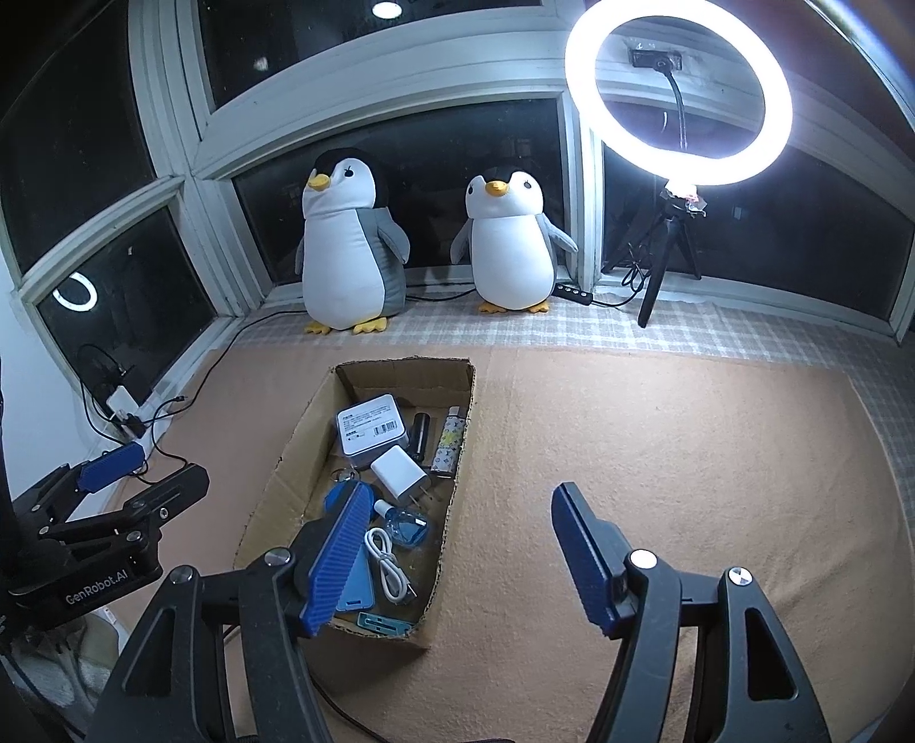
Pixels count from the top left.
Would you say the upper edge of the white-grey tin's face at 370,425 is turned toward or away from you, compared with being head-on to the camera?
Away.
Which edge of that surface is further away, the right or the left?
Left.
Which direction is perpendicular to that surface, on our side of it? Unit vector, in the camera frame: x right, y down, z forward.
(-0.15, -0.74, -0.65)
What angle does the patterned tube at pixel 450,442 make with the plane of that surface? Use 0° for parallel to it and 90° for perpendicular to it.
0 degrees.
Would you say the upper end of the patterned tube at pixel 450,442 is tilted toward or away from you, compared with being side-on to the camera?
Away.
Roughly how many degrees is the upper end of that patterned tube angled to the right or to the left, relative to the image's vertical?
Right by 14 degrees.
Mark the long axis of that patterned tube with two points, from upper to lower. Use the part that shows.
459,407 and 441,477
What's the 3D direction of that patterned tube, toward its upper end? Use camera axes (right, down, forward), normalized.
(0.19, -0.67, 0.71)
